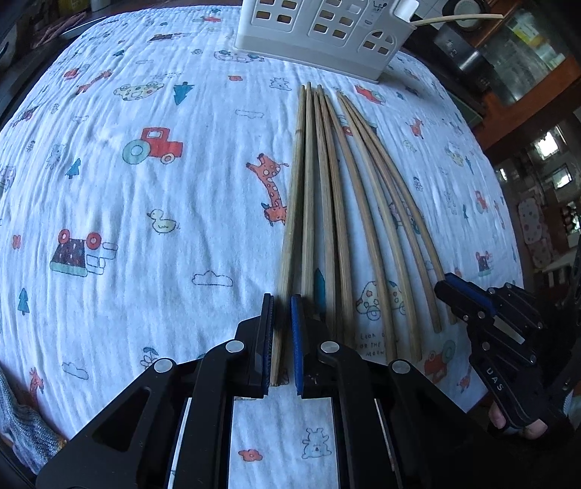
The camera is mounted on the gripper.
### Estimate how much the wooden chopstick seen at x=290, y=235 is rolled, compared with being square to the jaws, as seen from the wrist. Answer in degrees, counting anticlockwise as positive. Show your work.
Ends: upper x=305, y=85; lower x=273, y=385
Axis, lower to upper (right, down, forward): [0.10, -0.95, 0.30]
Fingers: [-0.04, -0.27, 0.96]
Result: -8

